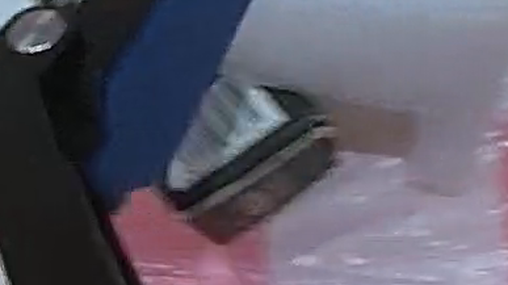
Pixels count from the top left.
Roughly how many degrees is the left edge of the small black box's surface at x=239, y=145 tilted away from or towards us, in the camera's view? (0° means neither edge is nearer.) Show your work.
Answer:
Normal (right, down, forward): x=-0.12, y=-0.18, z=-0.98
Result: Away from us by 8°.
